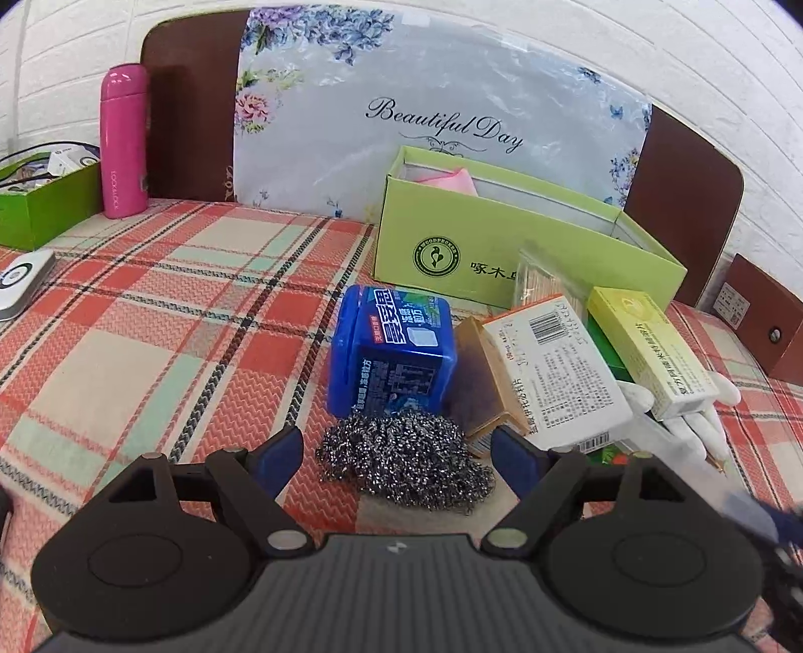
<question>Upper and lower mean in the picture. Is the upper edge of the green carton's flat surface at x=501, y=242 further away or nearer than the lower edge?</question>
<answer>nearer</answer>
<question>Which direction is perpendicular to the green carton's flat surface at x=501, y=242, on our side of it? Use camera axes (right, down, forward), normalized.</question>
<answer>[-0.08, 0.60, -0.79]</answer>
